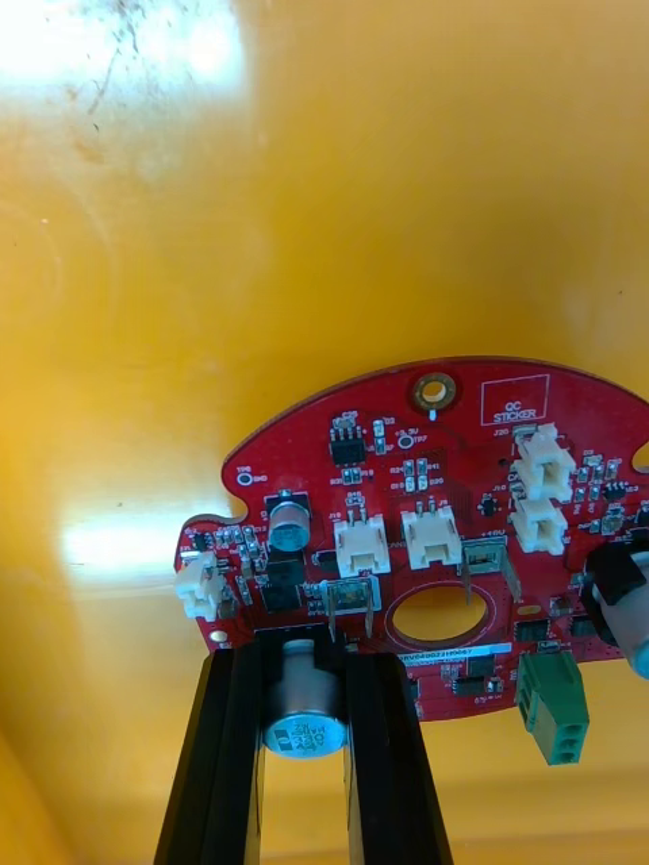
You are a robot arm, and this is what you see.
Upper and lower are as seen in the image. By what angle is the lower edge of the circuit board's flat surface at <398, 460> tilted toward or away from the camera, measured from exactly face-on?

30° away from the camera

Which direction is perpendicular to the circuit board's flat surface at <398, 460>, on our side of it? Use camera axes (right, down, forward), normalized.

[0.04, 0.46, -0.89]

